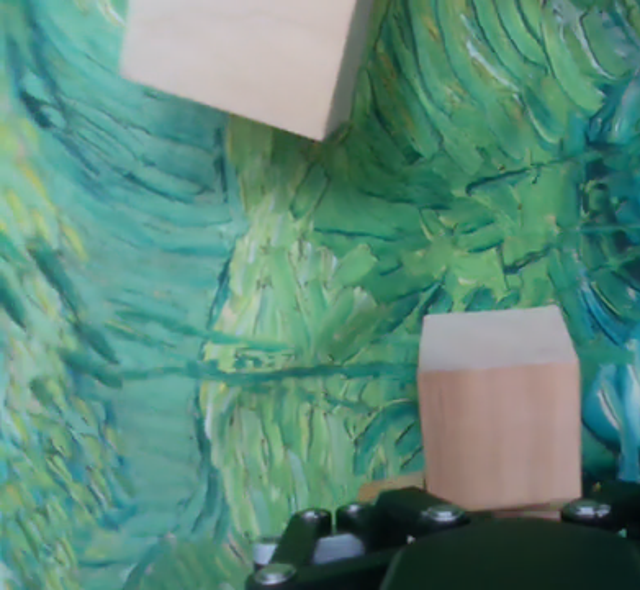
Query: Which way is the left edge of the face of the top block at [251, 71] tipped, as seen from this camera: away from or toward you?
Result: away
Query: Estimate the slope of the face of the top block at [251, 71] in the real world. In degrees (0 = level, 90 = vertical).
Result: 1°
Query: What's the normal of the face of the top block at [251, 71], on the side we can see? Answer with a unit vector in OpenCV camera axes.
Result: x=-0.16, y=0.35, z=-0.92
